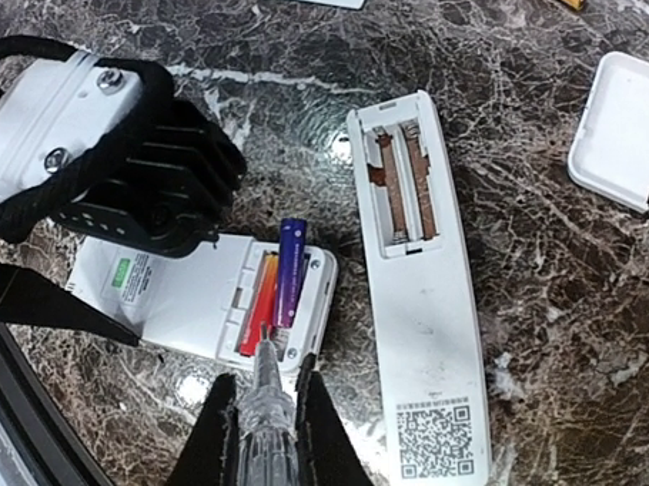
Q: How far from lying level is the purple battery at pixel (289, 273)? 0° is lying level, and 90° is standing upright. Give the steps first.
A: Ends: lower (284, 327); upper (294, 218)
Axis, upper to lower (right, down, forward): [-0.07, 0.99, -0.11]
Up: [-0.36, -0.14, -0.92]
Result: 0°
